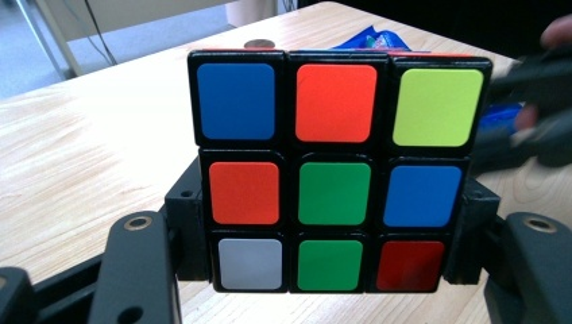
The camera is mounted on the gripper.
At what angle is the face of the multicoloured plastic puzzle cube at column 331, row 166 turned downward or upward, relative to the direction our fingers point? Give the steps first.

Normal (right, down, forward): (-0.06, 0.32, -0.95)
Fingers: (0.00, -0.30, 0.95)
Result: Down by 1°.

